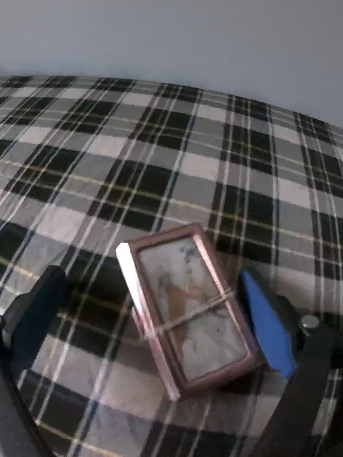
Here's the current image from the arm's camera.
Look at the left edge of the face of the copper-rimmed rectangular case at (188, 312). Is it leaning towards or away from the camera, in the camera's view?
towards
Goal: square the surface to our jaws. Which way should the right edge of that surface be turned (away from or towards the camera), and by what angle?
0°
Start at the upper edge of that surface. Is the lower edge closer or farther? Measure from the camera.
closer
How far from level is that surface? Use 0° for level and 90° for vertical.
2°
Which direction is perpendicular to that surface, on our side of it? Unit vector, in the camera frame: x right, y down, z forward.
(0.07, -0.49, -0.87)
